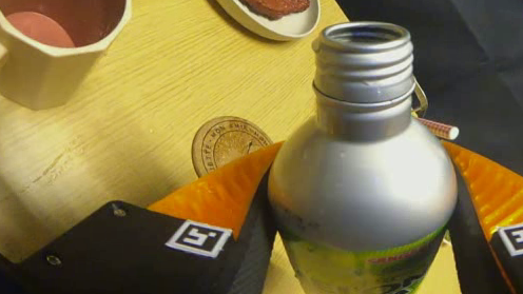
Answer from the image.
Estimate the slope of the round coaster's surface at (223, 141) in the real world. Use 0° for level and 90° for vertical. 1°
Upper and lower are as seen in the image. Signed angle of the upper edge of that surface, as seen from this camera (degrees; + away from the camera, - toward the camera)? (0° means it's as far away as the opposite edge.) 22
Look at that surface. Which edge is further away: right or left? right
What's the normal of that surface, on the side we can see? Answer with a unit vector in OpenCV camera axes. [0.59, -0.32, -0.74]
